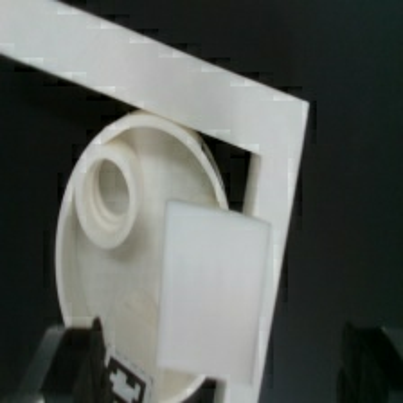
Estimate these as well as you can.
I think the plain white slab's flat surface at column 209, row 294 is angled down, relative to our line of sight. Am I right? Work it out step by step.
Normal (right, down, forward): [-0.01, 0.26, -0.96]
Result: Yes.
